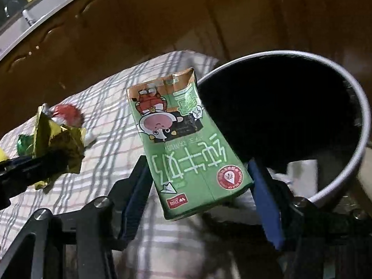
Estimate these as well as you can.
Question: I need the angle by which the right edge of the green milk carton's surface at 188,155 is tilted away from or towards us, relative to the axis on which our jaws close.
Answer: towards by 3°

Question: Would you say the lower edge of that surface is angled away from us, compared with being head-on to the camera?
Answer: no

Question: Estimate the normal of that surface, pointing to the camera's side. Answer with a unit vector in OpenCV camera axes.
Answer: x=-0.11, y=-0.44, z=-0.89

